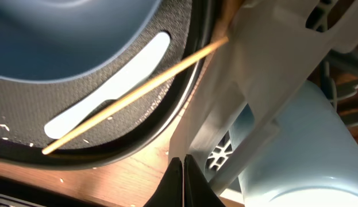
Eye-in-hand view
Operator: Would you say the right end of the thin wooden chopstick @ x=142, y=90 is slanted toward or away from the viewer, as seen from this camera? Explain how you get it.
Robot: Ends: right x=227, y=37; left x=42, y=153
Axis, left to right (right, down, forward): x=0.80, y=-0.41, z=-0.44
Result: Toward
